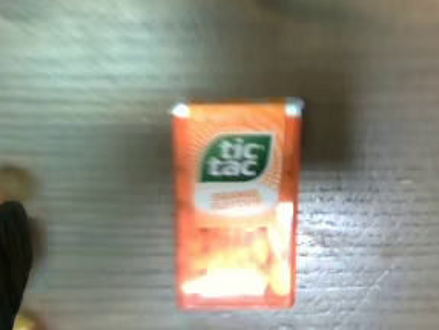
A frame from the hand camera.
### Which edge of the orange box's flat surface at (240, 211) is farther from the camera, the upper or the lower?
Lower

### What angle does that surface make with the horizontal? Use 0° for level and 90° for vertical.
1 degree

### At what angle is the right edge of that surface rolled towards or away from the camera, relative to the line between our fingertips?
Away by 6 degrees

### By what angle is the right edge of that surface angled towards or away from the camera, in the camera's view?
Away by 3 degrees

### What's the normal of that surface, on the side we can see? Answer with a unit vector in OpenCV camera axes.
[0.01, 0.26, -0.97]

